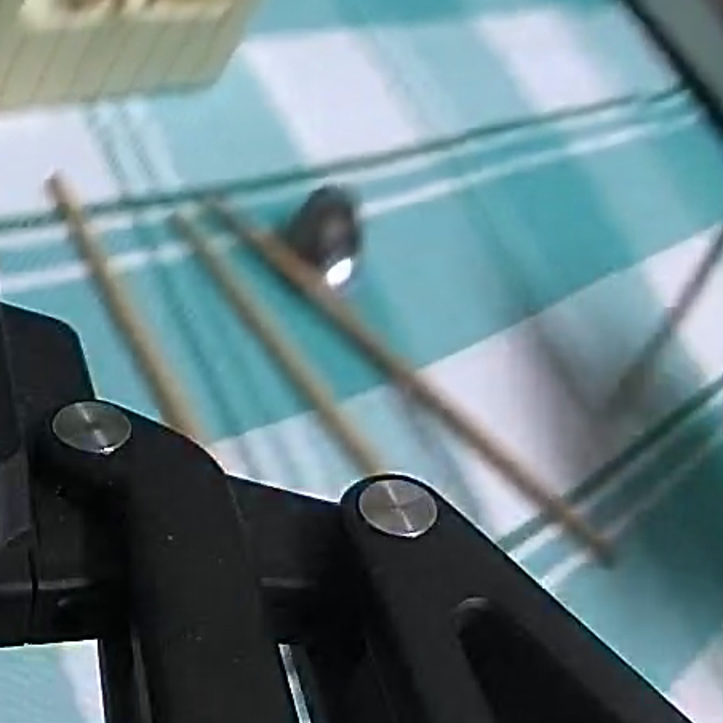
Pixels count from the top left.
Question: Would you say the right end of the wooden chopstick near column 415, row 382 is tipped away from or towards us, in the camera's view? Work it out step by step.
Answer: Ends: right column 609, row 559; left column 213, row 201
Axis, left to right (right, down, forward): (0.74, 0.66, 0.16)
Result: away

